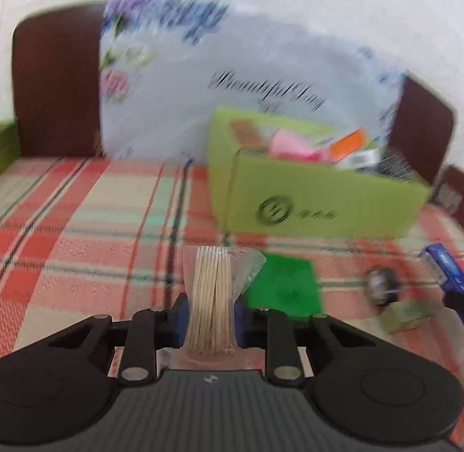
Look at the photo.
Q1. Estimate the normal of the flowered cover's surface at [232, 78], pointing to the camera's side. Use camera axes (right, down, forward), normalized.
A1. (0.13, 0.61, -0.78)

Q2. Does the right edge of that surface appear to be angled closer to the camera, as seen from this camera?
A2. No.

